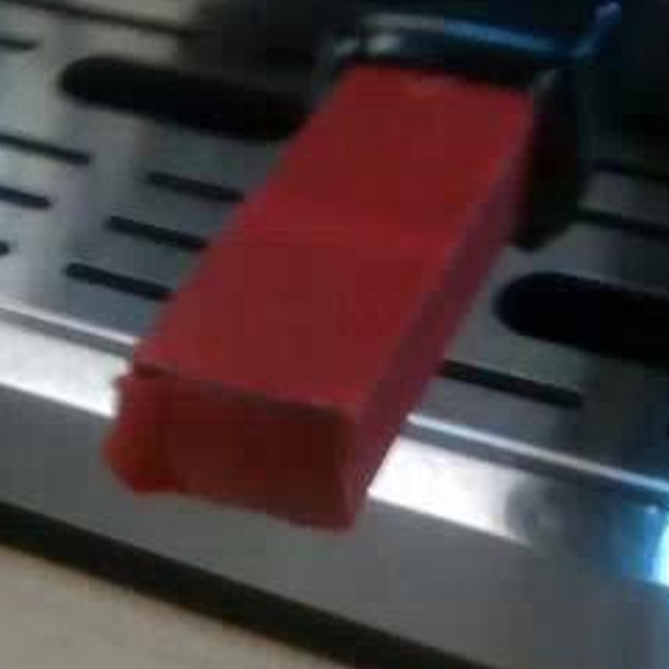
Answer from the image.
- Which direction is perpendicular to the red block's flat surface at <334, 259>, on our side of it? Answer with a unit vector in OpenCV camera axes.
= [-0.01, -0.75, -0.66]
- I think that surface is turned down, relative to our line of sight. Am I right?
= no
